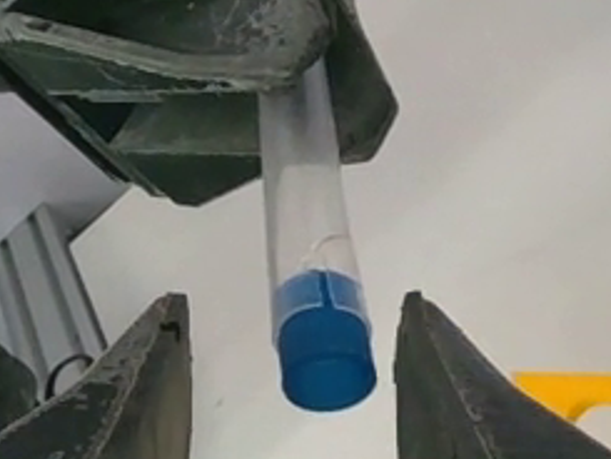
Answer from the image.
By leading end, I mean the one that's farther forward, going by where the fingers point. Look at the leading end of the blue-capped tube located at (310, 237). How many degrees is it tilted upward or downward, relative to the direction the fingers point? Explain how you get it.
Ends: upper (291, 66); lower (330, 411)
Axis, lower to upper (right, down, forward): (-0.07, -0.67, 0.74)
Fingers: (0.00, -0.80, 0.60)
Result: Downward by 11°
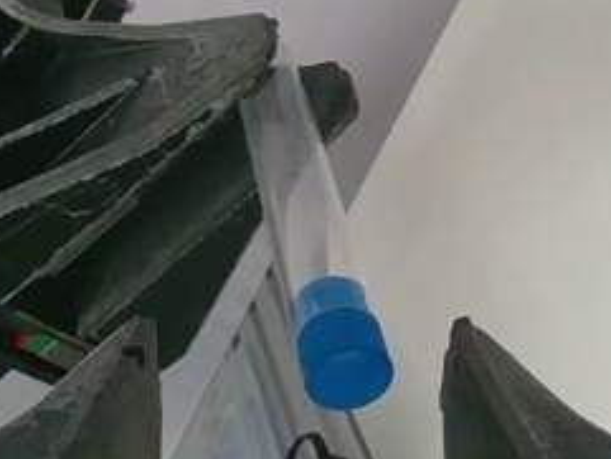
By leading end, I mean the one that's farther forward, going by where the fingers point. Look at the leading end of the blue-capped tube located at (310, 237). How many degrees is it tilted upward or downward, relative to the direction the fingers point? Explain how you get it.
Ends: upper (262, 66); lower (357, 408)
Axis, lower to upper (right, down, forward): (-0.17, -0.64, 0.75)
Fingers: (0.00, -0.78, 0.62)
Result: Downward by 11°
